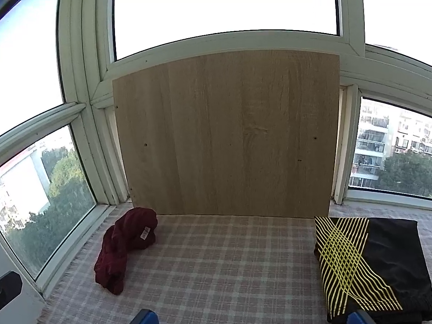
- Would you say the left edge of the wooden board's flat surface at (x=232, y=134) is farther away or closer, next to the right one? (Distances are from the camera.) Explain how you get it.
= Normal (right, down, forward): x=-0.26, y=0.25, z=-0.93
Result: Farther away.
